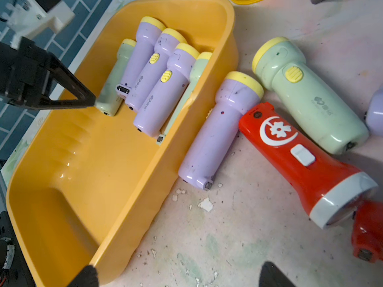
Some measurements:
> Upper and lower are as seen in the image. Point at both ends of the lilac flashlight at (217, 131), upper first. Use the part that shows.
(247, 75) and (190, 184)
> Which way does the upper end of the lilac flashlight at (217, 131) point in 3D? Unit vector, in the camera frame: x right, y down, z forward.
x=0.48, y=-0.87, z=0.04
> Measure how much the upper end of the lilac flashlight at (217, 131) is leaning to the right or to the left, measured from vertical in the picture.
27 degrees to the right.
